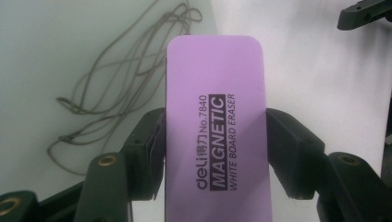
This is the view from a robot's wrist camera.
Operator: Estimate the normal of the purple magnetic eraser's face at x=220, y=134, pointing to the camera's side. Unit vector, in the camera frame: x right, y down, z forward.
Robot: x=0.04, y=-0.15, z=-0.99
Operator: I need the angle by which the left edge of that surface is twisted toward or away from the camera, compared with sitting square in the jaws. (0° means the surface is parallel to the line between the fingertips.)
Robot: toward the camera by 2 degrees
